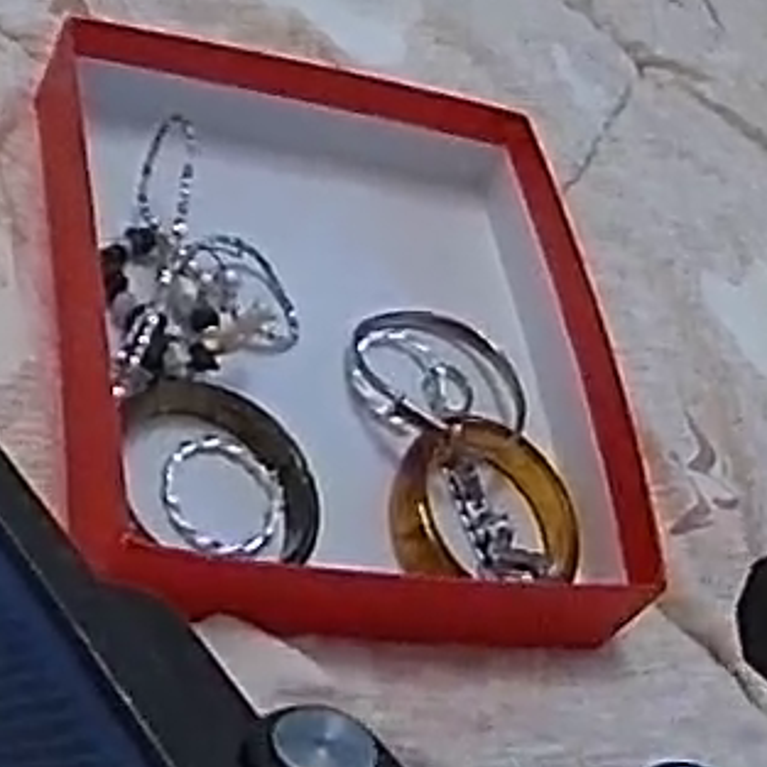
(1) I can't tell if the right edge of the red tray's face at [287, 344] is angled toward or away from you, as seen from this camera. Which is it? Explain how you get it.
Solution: Normal (right, down, forward): (0.50, -0.57, -0.65)
Result: away
